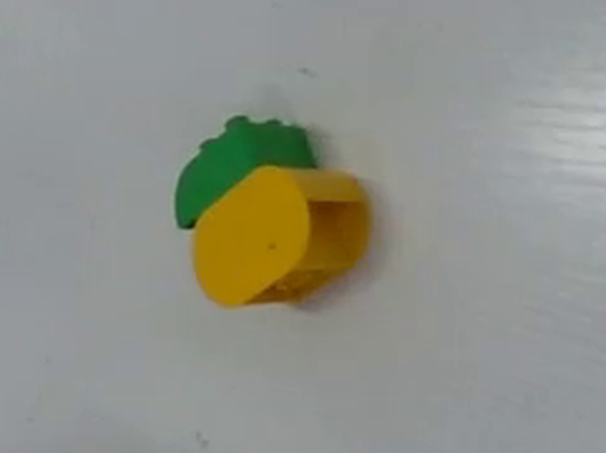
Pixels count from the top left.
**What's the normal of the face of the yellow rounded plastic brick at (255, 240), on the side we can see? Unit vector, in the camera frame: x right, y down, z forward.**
(-0.70, 0.01, -0.71)

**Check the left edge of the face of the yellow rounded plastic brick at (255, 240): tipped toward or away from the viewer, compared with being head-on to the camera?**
Away from the viewer

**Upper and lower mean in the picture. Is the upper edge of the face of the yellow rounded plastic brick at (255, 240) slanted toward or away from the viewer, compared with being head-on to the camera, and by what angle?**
2° toward the viewer

